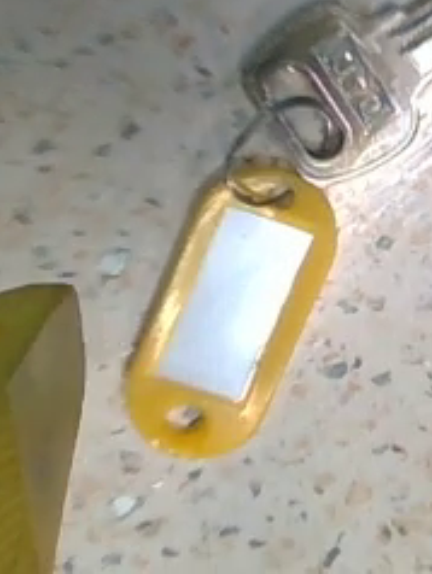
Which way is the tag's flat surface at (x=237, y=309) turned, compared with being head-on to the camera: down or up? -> down
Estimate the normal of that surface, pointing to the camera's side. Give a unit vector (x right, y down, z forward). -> [0.02, 0.46, -0.89]
